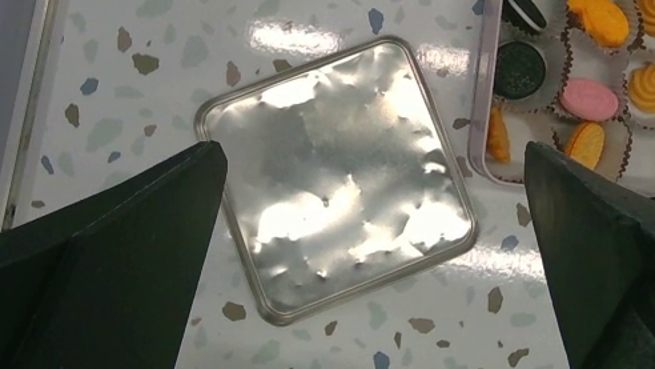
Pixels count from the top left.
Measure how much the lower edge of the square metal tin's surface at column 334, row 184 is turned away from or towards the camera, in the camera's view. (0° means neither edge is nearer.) 7° away from the camera
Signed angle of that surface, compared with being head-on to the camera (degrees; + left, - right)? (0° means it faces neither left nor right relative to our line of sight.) 5
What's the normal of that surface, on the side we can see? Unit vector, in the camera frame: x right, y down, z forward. (-0.10, 0.12, -0.99)
